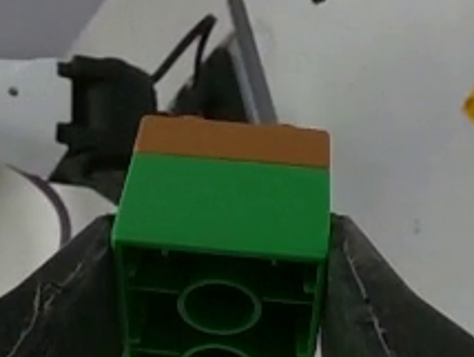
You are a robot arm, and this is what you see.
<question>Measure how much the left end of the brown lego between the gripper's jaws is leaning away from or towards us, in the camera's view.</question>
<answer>5 degrees away from us.</answer>
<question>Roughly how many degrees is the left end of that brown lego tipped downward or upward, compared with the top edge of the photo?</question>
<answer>5 degrees upward.</answer>
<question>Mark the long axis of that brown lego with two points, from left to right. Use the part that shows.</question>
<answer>column 137, row 133 and column 330, row 149</answer>
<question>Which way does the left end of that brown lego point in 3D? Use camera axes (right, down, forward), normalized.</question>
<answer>x=-0.99, y=-0.09, z=0.08</answer>
